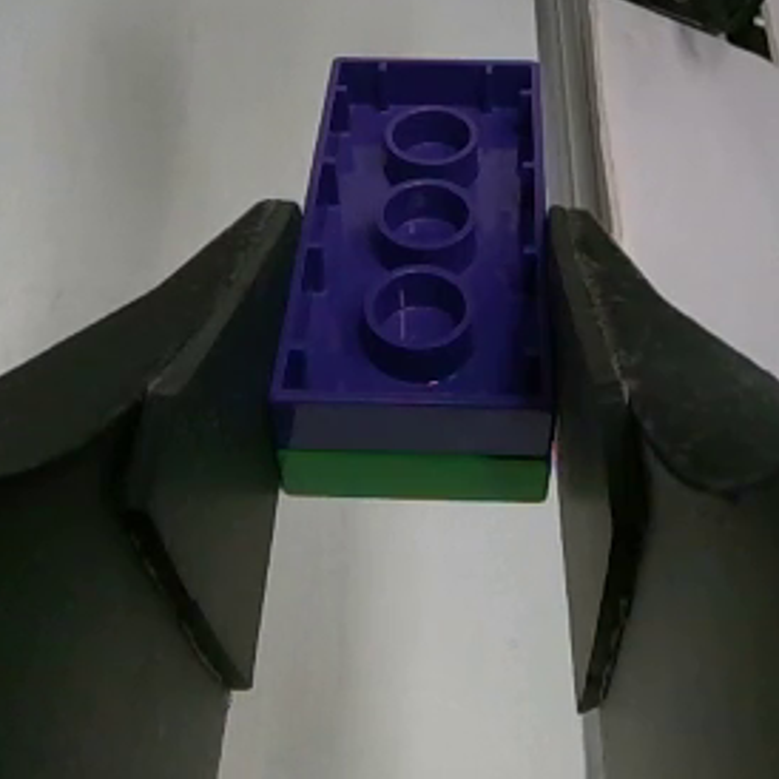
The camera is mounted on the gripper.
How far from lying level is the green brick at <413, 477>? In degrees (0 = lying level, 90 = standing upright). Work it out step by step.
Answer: Ends: right <547, 481>; left <278, 473>
Axis, left to right (right, down, forward): [1.00, 0.03, -0.08]
Up: [0.47, -0.27, -0.84]
Result: 31°.
